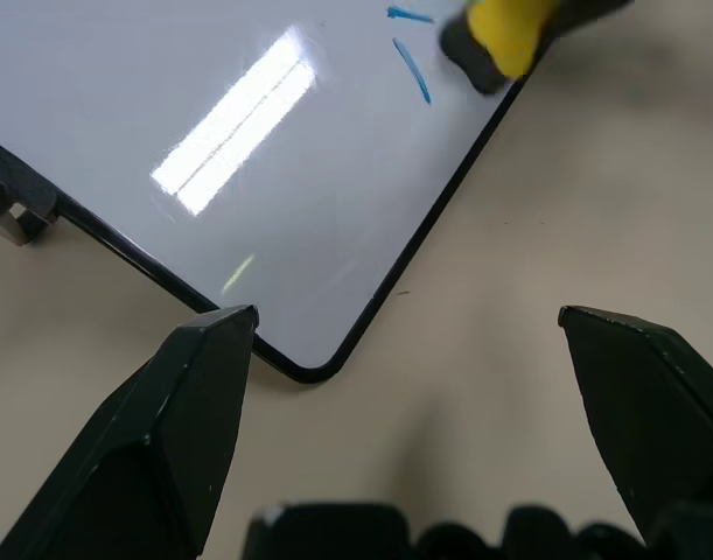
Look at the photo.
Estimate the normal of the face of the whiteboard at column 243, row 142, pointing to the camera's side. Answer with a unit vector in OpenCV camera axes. (0.38, -0.13, -0.92)
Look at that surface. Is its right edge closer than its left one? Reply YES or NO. NO
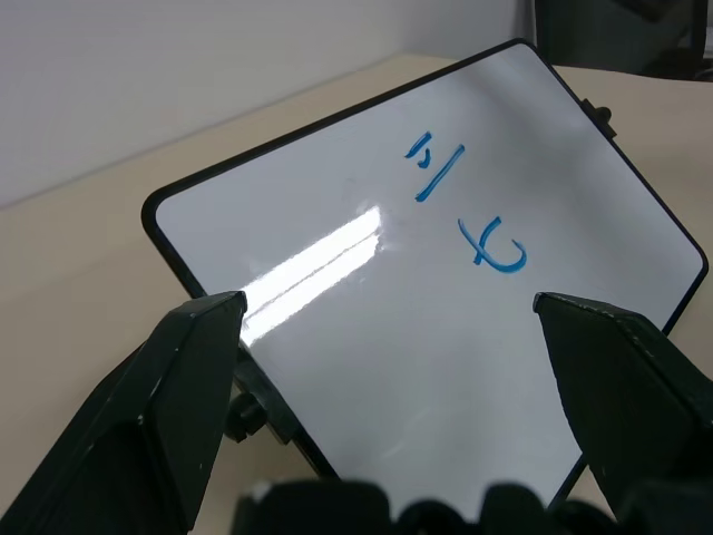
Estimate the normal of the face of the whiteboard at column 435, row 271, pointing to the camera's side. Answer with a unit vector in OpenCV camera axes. (0.37, -0.36, -0.86)
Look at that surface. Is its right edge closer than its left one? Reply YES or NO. NO
